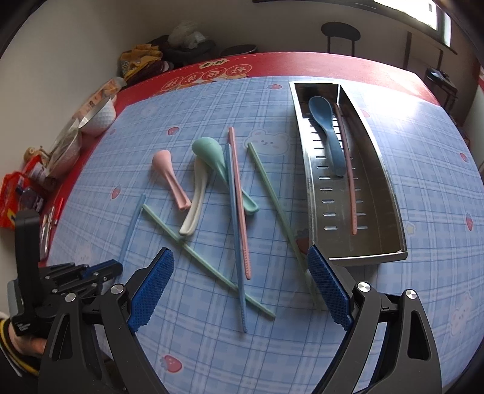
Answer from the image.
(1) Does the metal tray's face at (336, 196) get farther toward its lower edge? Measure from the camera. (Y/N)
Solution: N
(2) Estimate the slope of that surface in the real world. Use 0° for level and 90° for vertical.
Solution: 1°
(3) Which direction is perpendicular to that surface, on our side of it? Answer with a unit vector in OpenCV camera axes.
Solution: x=-0.23, y=-0.48, z=-0.85
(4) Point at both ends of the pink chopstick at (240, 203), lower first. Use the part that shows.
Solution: (248, 279) and (231, 126)
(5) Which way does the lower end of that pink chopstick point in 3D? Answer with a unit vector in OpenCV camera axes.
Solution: x=0.10, y=0.82, z=-0.56
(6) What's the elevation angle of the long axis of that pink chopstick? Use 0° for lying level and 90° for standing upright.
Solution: 3°
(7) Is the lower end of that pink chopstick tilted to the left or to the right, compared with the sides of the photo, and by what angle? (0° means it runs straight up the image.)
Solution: To the right by 6°
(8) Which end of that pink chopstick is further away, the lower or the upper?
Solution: The upper end
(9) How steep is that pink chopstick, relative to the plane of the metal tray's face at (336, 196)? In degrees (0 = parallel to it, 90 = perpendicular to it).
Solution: 3°
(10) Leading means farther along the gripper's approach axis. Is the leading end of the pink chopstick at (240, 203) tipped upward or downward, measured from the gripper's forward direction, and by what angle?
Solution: Upward by 42°
